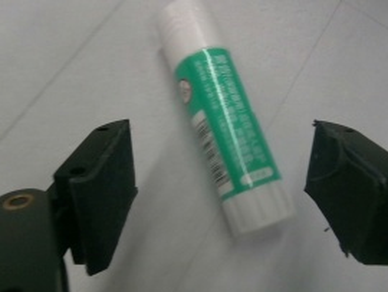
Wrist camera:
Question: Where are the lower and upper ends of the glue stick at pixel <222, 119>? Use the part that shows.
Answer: <267, 226> and <172, 2>

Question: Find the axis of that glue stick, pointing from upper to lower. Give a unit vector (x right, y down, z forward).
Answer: (0.35, 0.90, -0.27)

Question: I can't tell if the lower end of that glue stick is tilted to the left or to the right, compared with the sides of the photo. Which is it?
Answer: To the right.

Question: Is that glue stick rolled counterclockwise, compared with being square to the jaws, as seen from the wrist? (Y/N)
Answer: Y

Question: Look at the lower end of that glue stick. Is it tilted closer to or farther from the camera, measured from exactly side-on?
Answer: Closer to the camera.

